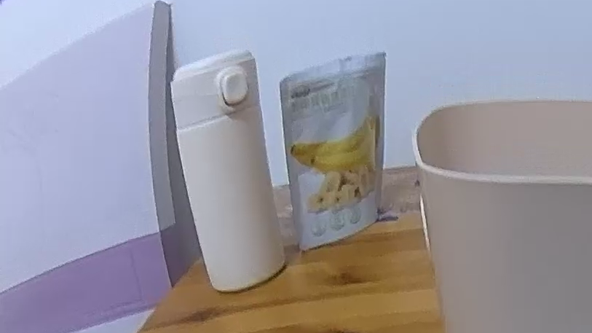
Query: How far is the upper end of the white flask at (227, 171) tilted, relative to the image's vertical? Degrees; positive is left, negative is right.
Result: 8
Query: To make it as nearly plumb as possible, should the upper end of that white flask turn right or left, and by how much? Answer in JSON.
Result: {"turn": "left", "degrees": 2}
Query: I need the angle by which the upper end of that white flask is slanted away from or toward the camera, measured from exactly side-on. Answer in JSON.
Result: {"direction": "toward", "degrees": 14}
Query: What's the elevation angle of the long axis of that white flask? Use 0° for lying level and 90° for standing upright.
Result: 86 degrees
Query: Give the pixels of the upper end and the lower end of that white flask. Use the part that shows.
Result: (215, 55) and (249, 287)
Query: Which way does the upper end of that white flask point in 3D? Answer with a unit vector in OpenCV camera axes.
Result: x=-0.15, y=-0.96, z=-0.25
